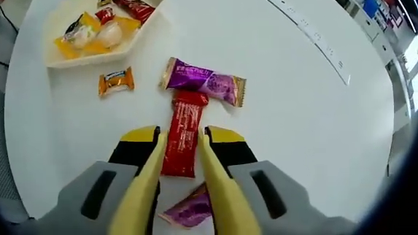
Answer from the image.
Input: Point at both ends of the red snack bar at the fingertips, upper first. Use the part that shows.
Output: x=190, y=90 and x=175, y=177
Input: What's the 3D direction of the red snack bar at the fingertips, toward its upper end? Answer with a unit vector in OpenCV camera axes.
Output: [0.10, -0.97, 0.24]
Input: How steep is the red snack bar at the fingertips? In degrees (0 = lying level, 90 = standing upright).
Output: 1°
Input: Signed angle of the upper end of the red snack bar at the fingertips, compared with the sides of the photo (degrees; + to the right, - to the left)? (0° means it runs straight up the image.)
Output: 10
